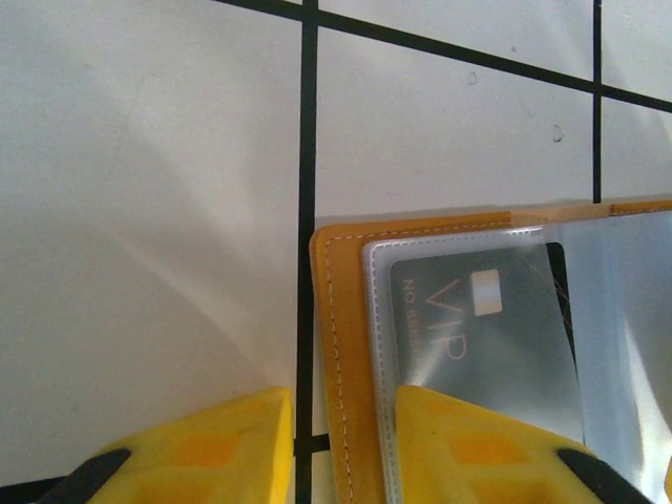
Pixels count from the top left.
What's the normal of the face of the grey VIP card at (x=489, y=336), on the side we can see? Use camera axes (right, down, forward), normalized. x=0.39, y=-0.06, z=-0.92
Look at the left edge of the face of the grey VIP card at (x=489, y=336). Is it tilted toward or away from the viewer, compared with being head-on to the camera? Toward
